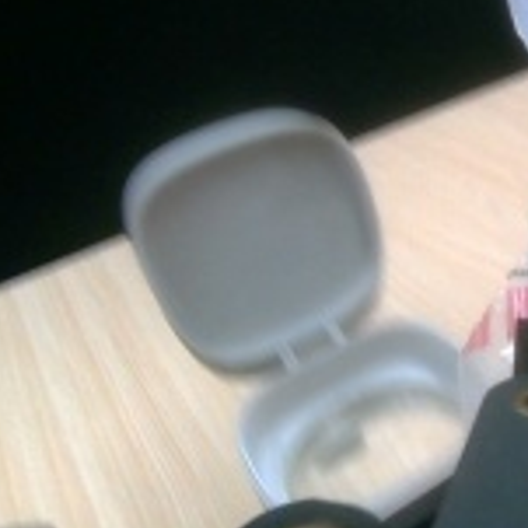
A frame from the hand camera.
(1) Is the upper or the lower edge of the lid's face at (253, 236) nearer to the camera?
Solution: upper
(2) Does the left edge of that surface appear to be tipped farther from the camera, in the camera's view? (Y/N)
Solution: N
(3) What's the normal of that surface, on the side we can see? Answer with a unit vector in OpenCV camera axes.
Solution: [0.35, 0.35, -0.87]
